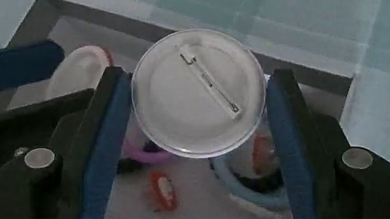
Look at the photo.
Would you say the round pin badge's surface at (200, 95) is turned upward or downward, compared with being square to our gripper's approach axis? Upward
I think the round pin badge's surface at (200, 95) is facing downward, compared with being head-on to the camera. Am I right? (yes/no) No
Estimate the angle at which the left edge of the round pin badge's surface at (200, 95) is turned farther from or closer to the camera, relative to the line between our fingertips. Farther from the camera by 3 deg
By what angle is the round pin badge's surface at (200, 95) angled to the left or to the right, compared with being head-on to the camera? To the left by 3 deg
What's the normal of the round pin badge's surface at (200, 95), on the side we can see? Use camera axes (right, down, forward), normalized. (-0.06, -0.19, -0.98)
